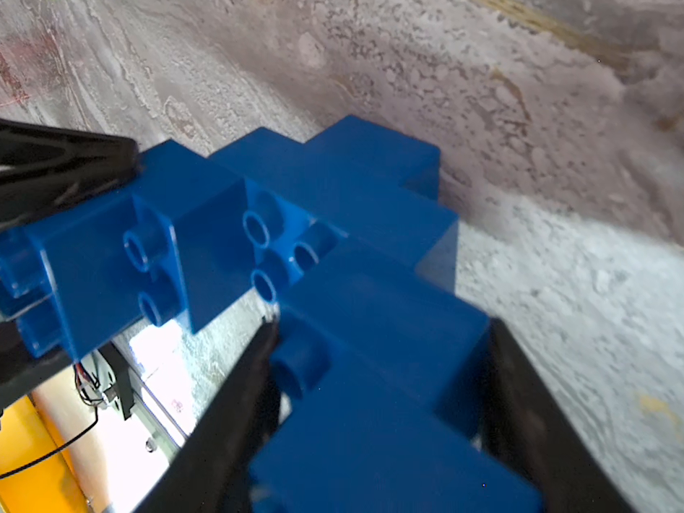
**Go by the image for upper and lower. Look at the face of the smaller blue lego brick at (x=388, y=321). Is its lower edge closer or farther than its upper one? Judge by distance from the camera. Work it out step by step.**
Normal (right, down, forward): (-0.01, -0.66, -0.75)
Result: Closer

